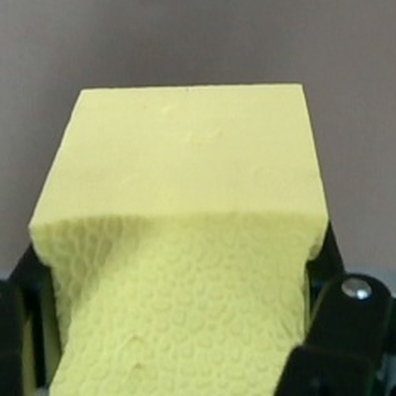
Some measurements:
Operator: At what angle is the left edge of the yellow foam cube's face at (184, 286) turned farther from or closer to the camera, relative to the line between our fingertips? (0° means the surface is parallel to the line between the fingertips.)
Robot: 2 deg closer
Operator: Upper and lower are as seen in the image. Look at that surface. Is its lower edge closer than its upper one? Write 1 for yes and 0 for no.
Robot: 0
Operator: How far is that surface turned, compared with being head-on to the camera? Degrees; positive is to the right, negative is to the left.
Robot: -1
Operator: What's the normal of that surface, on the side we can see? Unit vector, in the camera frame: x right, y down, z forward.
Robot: [-0.01, 0.19, -0.98]
